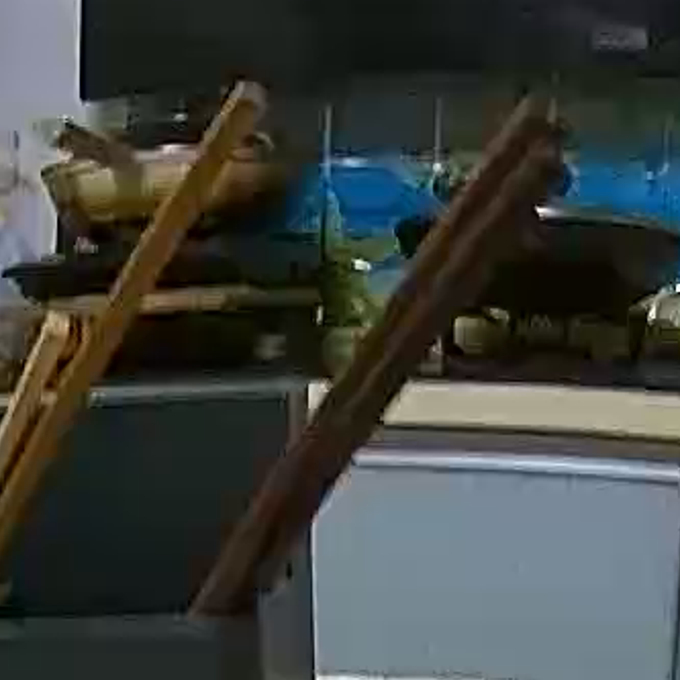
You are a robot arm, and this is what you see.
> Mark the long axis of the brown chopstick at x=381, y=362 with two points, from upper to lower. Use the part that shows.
x=563, y=114 and x=211, y=623
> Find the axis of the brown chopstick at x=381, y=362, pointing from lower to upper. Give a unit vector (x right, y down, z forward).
(0.52, -0.83, -0.22)
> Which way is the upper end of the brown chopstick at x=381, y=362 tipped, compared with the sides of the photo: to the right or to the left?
Right
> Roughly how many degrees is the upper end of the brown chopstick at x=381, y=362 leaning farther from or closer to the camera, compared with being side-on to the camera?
Closer by 13 degrees
